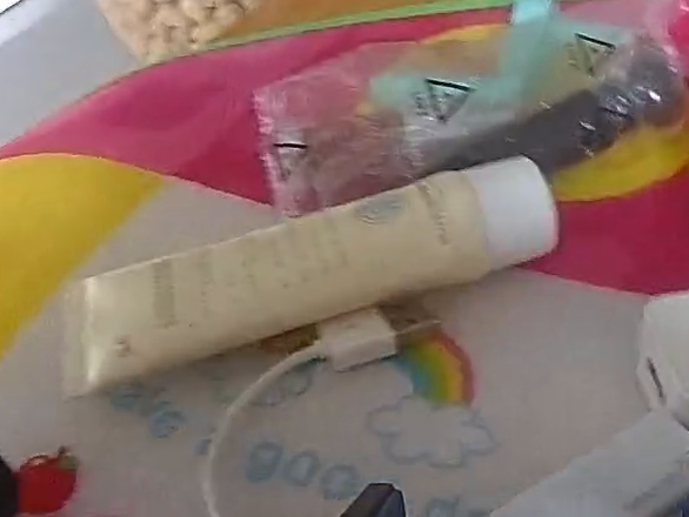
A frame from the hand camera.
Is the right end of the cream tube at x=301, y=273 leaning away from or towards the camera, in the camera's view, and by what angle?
towards by 3 degrees
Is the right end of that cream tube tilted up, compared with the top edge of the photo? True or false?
true
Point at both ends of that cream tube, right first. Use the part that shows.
x=553, y=200 and x=53, y=352
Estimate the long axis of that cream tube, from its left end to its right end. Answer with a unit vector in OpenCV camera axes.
(0.96, -0.28, 0.00)
